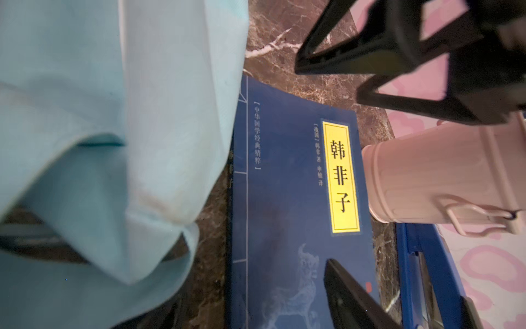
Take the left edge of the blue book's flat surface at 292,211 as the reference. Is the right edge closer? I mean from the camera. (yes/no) No.
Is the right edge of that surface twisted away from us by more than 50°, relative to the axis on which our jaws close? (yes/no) No.
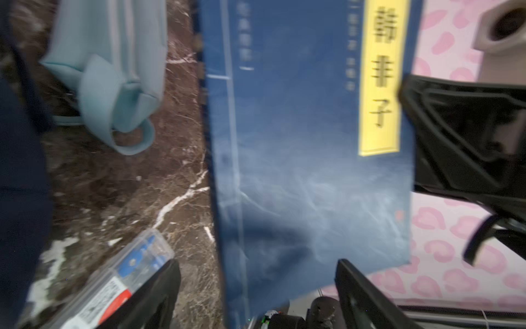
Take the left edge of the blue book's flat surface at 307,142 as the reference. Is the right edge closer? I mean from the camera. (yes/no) No.
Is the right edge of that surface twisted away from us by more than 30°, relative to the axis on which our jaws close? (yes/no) No.
